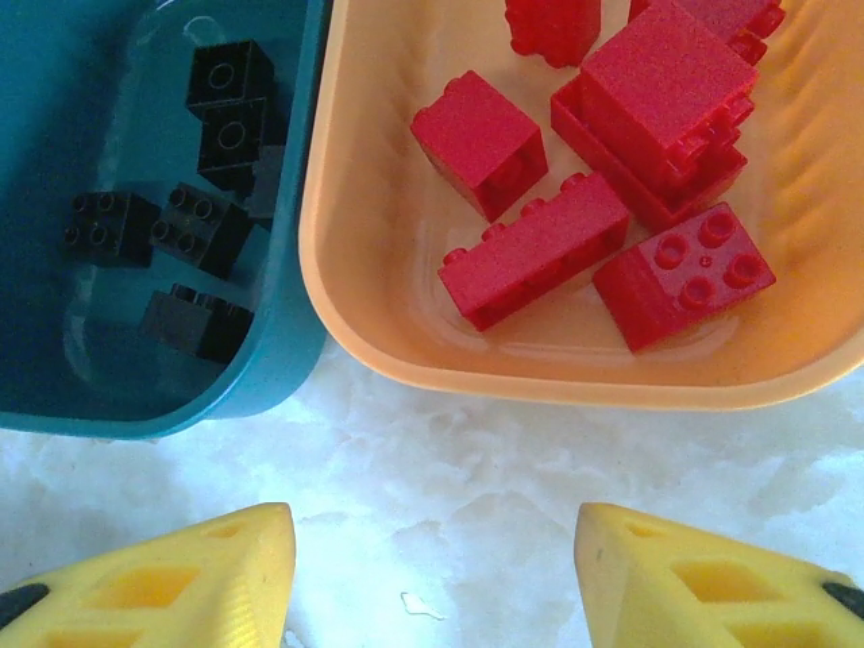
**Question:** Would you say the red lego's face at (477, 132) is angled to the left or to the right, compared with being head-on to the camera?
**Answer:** Left

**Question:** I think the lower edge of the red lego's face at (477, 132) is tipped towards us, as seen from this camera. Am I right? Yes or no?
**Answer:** Yes

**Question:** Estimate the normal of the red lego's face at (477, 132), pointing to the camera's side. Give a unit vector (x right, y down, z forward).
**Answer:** [-0.26, -0.19, -0.95]

